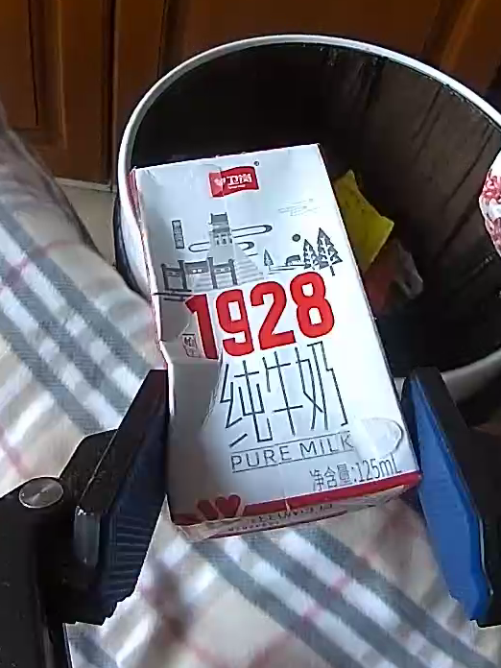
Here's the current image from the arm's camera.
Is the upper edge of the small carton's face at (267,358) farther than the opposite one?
Yes
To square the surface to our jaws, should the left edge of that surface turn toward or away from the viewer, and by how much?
Turn it 2 degrees away from the viewer
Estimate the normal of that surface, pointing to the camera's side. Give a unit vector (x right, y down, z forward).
[-0.01, -0.40, -0.91]
